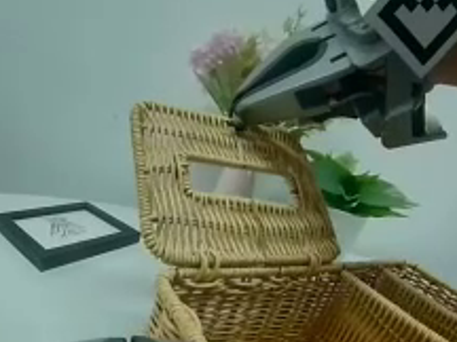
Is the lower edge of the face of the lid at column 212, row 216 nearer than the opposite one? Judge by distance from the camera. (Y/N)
Y
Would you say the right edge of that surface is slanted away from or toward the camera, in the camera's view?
away from the camera
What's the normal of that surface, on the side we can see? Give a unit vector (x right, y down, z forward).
[0.54, -0.48, -0.69]
